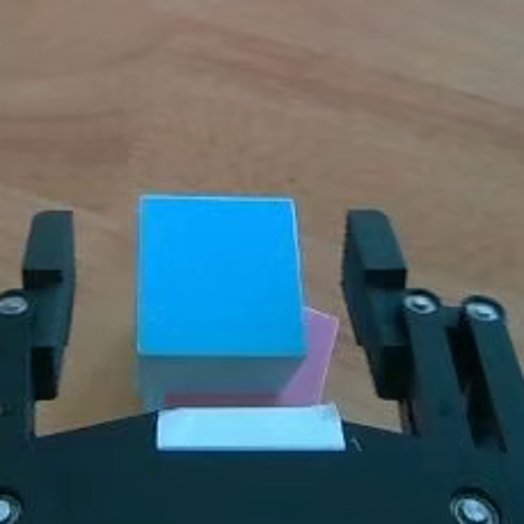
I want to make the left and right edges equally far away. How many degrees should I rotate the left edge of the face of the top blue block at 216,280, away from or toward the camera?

Turn it 3° away from the camera

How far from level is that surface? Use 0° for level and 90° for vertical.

2°

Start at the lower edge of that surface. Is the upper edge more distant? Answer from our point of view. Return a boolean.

True

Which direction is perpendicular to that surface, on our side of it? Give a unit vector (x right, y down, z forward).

[0.09, -0.30, -0.95]

